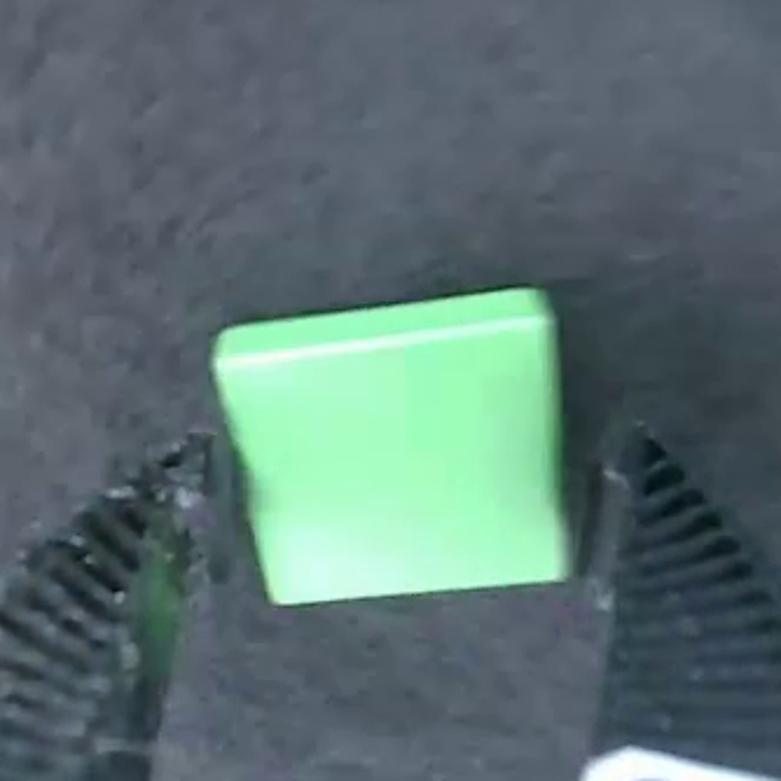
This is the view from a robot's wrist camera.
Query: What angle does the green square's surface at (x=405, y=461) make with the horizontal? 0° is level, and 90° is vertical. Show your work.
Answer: Normal (right, down, forward): [0.06, 0.50, -0.87]
Up: [0.08, 0.49, -0.87]
Result: 2°
